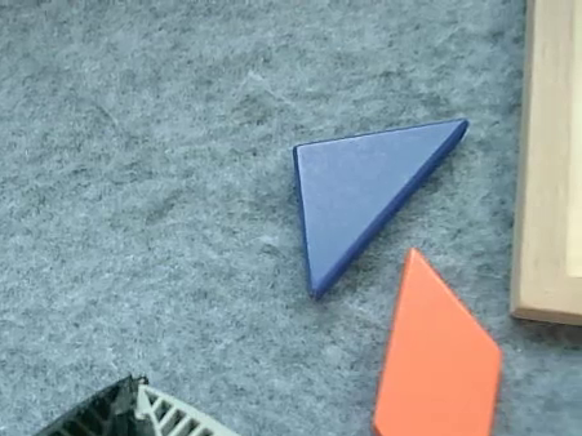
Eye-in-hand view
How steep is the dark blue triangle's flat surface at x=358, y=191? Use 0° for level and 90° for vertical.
4°
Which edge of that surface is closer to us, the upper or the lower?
Lower
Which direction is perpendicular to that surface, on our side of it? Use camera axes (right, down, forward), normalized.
[-0.03, -0.41, -0.91]
